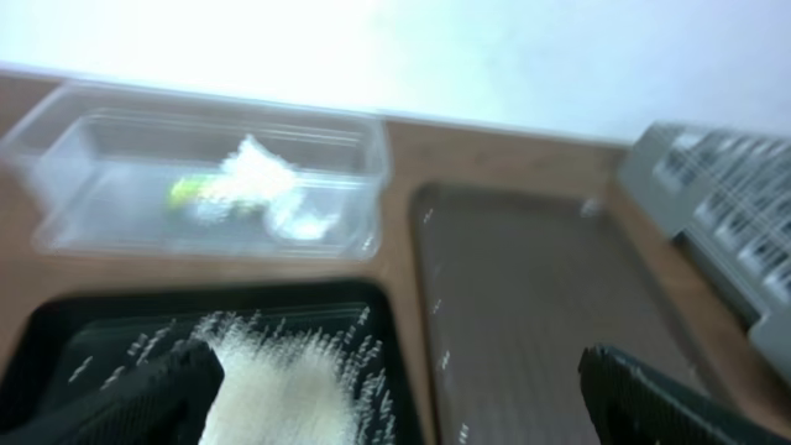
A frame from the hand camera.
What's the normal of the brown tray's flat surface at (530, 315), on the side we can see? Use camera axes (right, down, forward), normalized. [0.17, -0.72, -0.67]
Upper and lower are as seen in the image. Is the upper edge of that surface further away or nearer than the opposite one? further away
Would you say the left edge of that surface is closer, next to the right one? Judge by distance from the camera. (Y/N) Y
